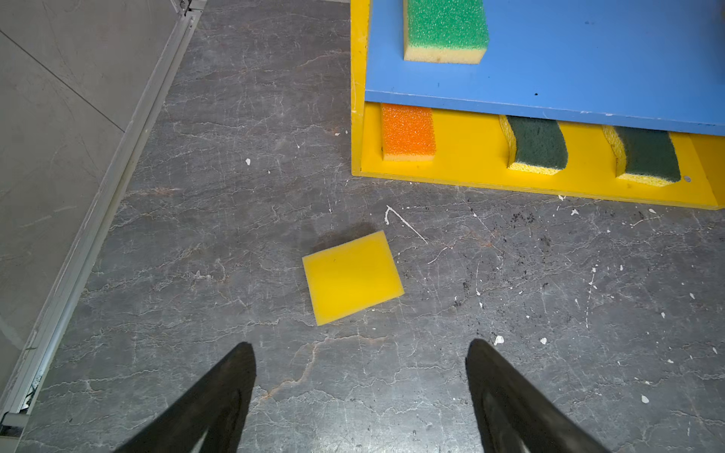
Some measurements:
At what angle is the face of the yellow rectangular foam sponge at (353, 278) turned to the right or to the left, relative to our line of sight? to the right by 1°
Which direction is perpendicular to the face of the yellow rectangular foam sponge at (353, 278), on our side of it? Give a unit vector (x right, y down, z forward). [0.04, -0.30, -0.95]
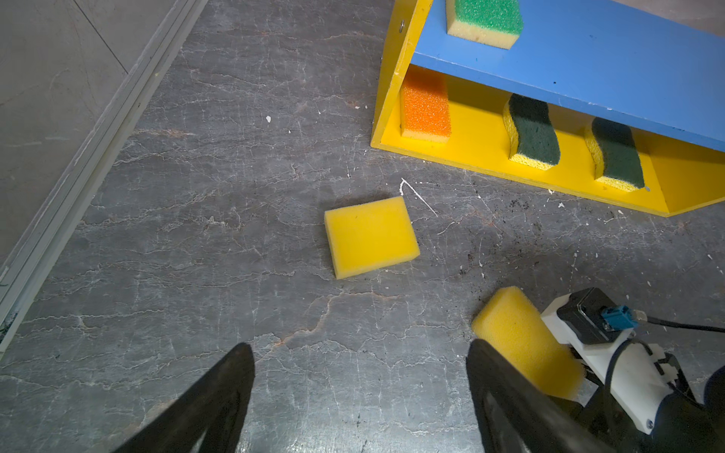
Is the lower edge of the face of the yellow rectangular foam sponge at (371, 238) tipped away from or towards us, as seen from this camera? towards us
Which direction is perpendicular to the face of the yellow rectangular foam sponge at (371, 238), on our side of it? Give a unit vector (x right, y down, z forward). [0.18, -0.32, -0.93]
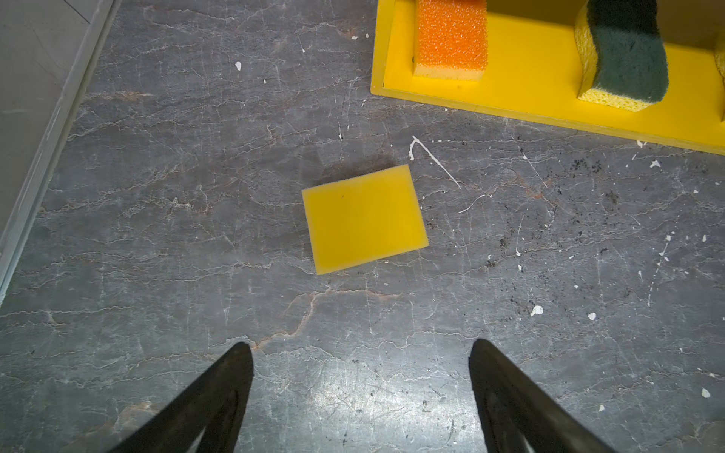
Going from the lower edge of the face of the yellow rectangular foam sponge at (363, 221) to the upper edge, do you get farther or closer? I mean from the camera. farther
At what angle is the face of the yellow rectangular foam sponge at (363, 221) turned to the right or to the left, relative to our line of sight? to the right by 2°
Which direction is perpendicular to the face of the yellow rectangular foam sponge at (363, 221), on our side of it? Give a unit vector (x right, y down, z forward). [0.03, -0.14, -0.99]
